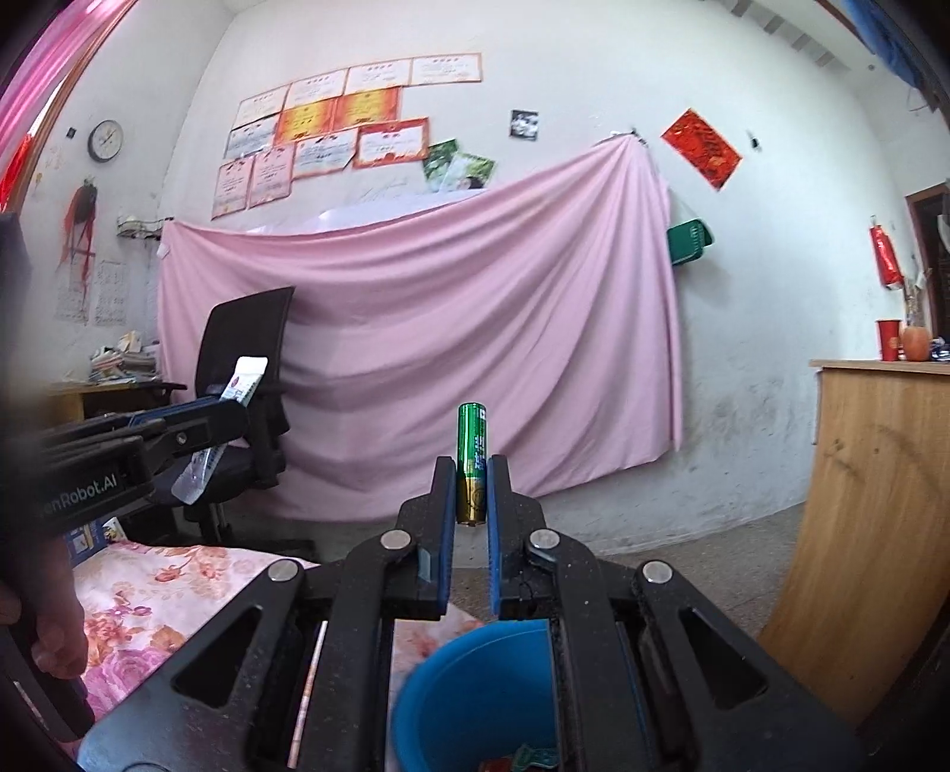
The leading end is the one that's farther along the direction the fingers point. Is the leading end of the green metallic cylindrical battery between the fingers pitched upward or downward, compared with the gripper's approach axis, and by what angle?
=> Upward by 40°.
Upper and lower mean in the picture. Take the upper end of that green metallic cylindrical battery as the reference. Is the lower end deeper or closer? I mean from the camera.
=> Closer.
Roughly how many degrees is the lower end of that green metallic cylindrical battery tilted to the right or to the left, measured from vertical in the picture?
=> To the left by 3°.
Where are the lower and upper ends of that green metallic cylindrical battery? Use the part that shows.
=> (x=469, y=525) and (x=475, y=402)
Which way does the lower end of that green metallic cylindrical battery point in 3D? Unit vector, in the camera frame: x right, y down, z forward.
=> x=-0.04, y=0.83, z=-0.56
